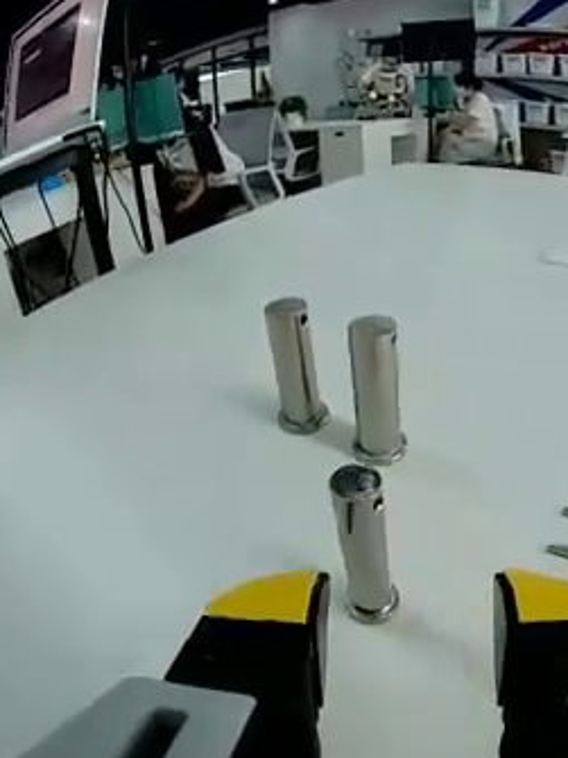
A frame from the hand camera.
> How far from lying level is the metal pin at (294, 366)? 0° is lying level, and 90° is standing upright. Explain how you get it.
Ends: lower (306, 433); upper (283, 298)
Axis, upper to lower (right, down, forward): [0.15, 0.84, 0.53]
Up: [-0.15, -0.84, -0.53]
Result: 90°.
